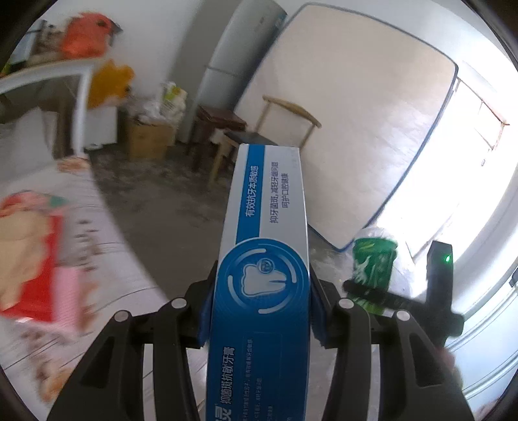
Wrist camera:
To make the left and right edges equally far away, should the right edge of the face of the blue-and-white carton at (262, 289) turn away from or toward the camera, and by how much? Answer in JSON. {"turn": "toward", "degrees": 2}
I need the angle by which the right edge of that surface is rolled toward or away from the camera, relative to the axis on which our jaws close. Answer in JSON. {"direction": "none", "degrees": 0}
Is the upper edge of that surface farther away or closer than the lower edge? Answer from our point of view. farther away
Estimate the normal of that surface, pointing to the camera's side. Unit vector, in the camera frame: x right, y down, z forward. (0.02, -0.58, -0.82)
